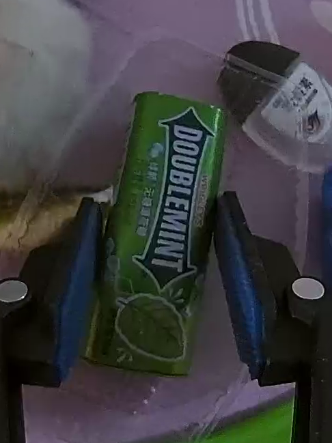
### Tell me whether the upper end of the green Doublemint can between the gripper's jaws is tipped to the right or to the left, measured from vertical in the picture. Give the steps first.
Ends: upper (183,97); lower (134,370)
Result: To the right.

